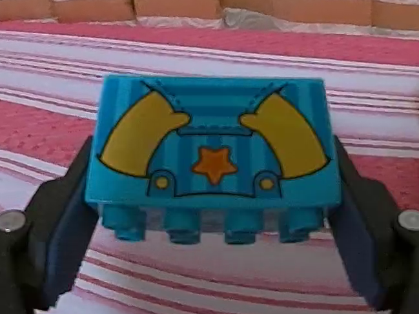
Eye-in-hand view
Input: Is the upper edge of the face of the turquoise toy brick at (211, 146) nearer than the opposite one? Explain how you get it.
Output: Normal (right, down, forward): [0.02, -0.37, -0.93]
Result: No
